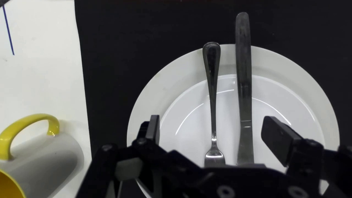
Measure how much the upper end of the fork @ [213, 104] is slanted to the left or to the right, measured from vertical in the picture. Left by 1°
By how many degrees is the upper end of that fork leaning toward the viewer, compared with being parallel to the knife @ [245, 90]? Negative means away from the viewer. 0
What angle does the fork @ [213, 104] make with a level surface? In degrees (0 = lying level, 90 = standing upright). 6°
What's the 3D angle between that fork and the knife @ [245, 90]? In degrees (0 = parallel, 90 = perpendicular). 3°
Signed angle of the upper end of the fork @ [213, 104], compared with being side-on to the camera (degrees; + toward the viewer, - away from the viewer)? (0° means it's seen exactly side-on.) 21
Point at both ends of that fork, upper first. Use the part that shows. [211, 42] and [214, 167]
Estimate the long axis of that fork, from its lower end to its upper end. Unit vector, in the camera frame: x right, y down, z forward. (-0.08, -0.95, -0.30)
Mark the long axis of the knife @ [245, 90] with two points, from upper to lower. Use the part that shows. [242, 12] and [247, 166]
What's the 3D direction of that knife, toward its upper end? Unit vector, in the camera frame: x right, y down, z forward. (-0.13, -0.95, -0.28)
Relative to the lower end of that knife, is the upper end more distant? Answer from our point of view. No
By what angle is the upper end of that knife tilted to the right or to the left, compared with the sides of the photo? Left by 2°
